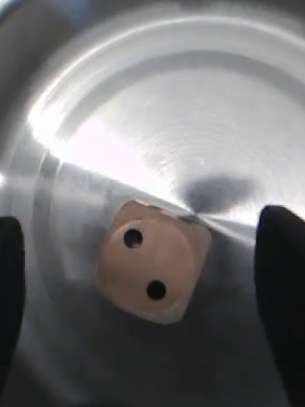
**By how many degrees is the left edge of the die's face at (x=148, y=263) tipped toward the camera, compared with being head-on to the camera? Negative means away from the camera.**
-7

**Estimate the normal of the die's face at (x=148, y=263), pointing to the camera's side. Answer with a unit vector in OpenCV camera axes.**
[-0.11, -0.05, -0.99]

